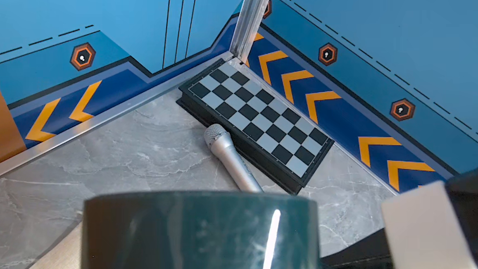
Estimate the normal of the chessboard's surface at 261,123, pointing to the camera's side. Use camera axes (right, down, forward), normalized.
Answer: [0.31, -0.65, -0.70]
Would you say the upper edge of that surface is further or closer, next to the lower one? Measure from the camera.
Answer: Further.
